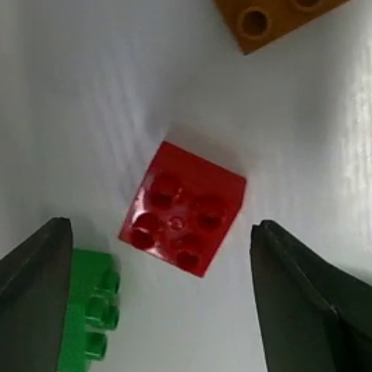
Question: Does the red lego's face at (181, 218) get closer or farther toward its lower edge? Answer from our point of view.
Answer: Farther

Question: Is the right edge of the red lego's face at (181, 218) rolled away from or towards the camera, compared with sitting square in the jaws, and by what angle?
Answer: 6 degrees towards

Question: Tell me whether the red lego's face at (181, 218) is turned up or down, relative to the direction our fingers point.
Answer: Up

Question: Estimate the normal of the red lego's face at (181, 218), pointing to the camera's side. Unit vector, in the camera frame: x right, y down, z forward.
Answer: (-0.06, 0.44, -0.90)

